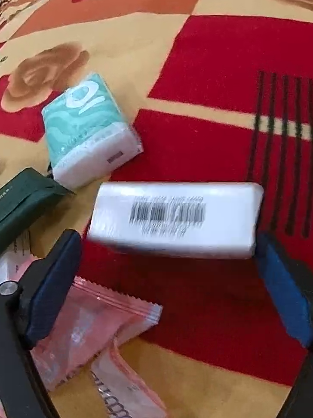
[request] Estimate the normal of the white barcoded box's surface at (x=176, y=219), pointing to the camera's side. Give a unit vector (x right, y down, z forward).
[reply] (-0.31, -0.31, -0.90)
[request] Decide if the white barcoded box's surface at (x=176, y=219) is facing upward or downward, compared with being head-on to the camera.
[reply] Upward.
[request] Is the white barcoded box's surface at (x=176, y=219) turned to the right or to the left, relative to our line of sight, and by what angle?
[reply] To the left by 15°.
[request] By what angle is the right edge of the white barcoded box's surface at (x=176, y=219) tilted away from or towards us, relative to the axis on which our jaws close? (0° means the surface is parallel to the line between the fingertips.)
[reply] Towards us by 17°.
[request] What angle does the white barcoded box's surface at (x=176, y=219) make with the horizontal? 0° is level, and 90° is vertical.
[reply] 3°.
